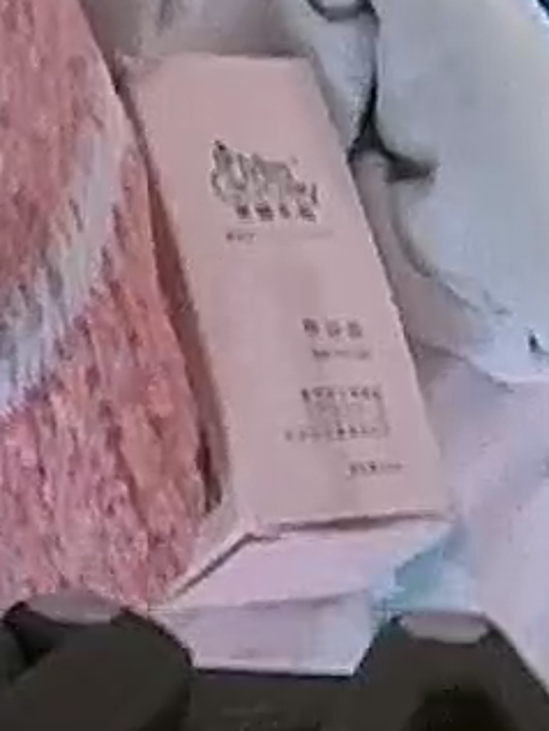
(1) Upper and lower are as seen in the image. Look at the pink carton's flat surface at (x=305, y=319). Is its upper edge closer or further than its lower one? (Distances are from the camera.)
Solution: further
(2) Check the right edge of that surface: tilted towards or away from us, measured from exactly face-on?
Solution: away
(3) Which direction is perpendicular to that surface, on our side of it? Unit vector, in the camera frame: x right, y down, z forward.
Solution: x=0.52, y=-0.49, z=-0.71
